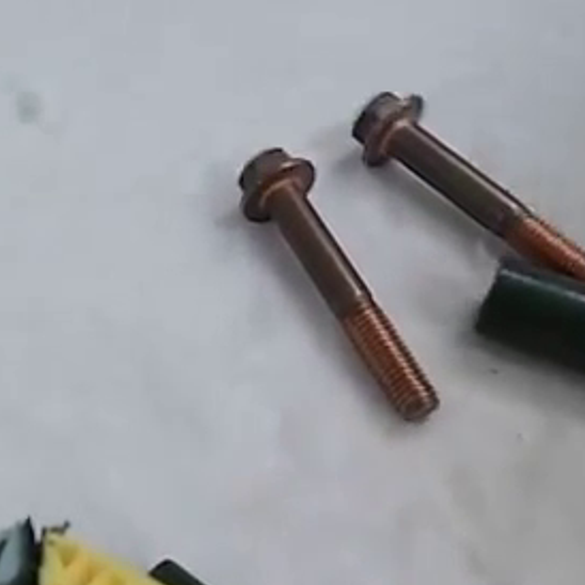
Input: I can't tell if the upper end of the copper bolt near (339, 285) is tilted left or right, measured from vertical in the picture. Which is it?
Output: Left
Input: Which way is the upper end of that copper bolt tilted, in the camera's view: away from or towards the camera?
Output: Away
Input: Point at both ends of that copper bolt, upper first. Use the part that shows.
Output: (255, 156) and (425, 417)
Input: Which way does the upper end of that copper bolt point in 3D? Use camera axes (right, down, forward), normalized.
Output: x=-0.47, y=-0.77, z=0.43
